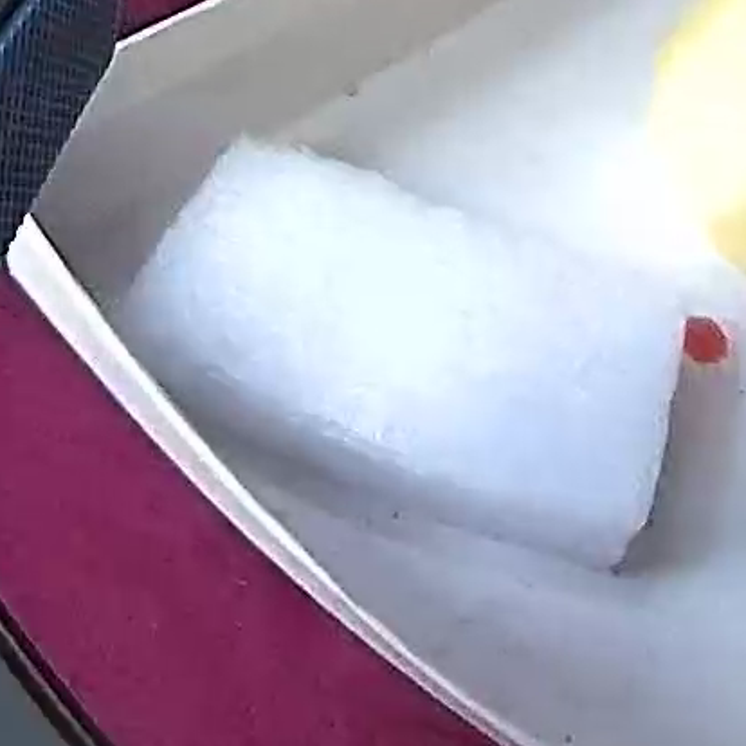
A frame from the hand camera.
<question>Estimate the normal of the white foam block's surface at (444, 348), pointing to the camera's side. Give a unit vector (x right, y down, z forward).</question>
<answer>(0.13, -0.44, -0.89)</answer>
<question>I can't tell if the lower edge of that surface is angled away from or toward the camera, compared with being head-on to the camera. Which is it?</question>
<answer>Toward.</answer>
